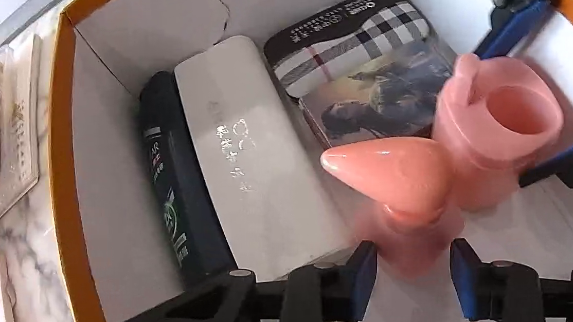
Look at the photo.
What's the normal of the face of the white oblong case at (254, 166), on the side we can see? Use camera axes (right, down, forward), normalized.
(-0.16, -0.43, -0.89)
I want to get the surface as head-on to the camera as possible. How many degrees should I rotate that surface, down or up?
Turn it down by 26 degrees.
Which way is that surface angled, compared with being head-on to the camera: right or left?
Left.
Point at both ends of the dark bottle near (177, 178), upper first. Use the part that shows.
(152, 73) and (212, 280)
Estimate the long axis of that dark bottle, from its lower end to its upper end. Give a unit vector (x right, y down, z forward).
(-0.39, -0.80, 0.46)
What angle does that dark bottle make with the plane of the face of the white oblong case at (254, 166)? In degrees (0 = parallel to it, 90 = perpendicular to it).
0 degrees.
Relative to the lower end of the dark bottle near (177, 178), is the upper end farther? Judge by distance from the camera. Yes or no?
Yes.
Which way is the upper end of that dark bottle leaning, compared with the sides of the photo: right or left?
Left.
